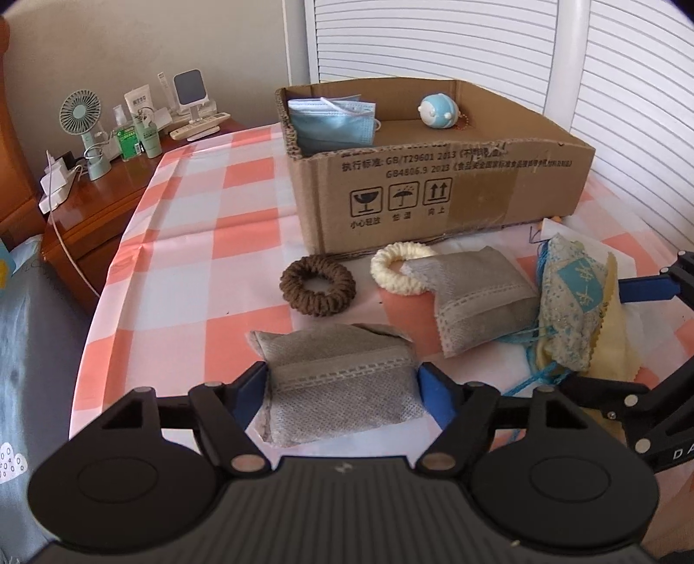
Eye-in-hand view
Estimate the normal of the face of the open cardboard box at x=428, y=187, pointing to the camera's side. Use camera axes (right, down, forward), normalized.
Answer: x=0.26, y=0.70, z=-0.67
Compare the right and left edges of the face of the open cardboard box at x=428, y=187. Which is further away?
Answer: the right edge
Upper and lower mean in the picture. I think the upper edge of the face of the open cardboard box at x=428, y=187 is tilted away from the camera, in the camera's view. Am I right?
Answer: nope
